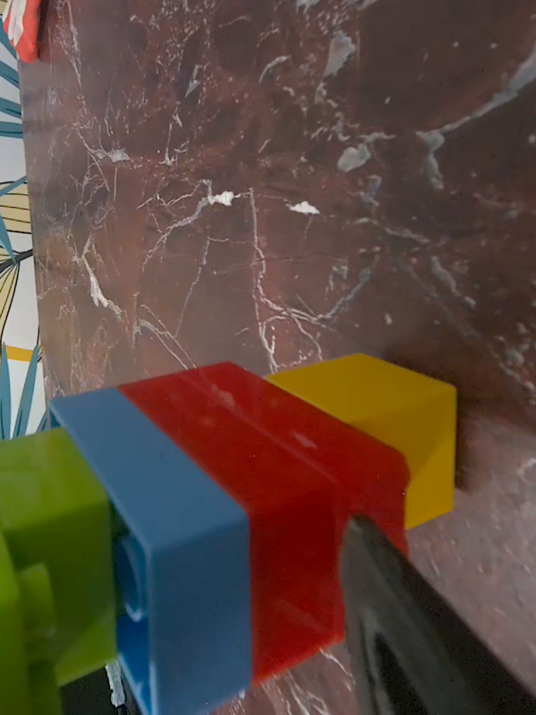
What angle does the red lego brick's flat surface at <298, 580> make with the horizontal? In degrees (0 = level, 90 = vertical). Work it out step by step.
Normal (right, down, forward): [0.58, 0.29, -0.76]
Up: [-0.79, 0.19, -0.58]
Result: 88°
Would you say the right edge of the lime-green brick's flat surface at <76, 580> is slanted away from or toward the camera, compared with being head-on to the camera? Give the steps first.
Normal (right, down, forward): [0.55, 0.26, -0.80]
Result: away
